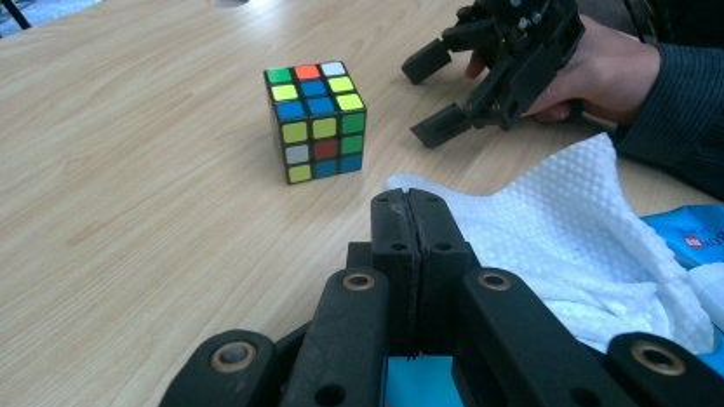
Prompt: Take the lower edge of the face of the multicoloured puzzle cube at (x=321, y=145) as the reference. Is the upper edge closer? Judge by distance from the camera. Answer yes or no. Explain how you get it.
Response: Normal (right, down, forward): x=0.32, y=0.75, z=-0.58
Result: yes

